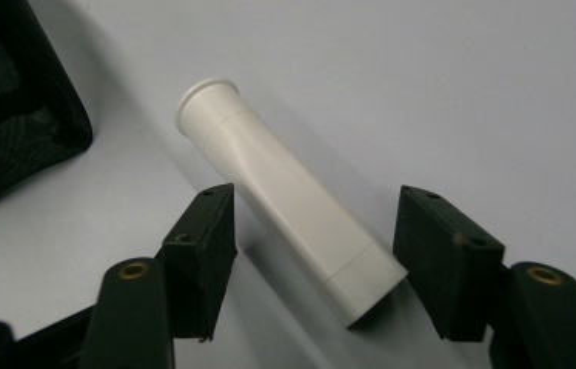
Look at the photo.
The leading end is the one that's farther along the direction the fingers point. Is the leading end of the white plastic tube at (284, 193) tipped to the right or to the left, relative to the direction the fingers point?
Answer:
to the left
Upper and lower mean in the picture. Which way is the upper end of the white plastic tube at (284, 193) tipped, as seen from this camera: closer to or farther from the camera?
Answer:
farther from the camera
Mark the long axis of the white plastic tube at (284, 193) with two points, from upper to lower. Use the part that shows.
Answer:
(192, 88) and (378, 300)
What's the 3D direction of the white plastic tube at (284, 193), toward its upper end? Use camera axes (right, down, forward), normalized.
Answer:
(-0.62, -0.69, 0.36)
